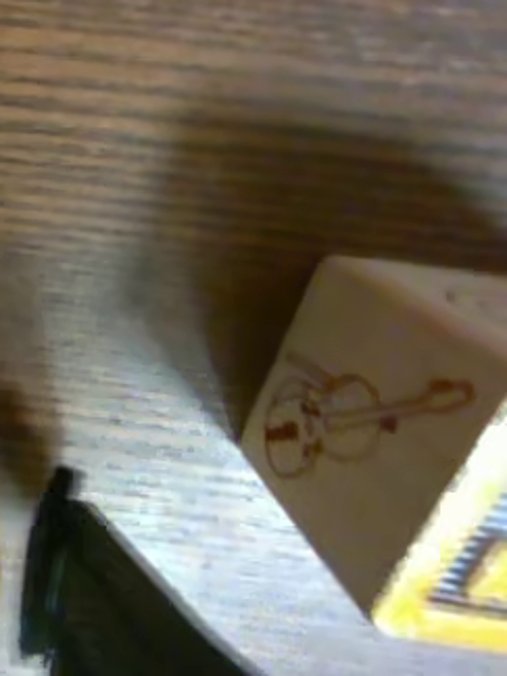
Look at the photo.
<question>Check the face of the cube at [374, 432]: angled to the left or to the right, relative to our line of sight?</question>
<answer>To the left</answer>
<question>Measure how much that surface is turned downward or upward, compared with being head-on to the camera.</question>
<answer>8 deg upward</answer>
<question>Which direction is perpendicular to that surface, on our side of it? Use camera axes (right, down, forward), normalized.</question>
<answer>x=-0.84, y=-0.13, z=-0.52</answer>
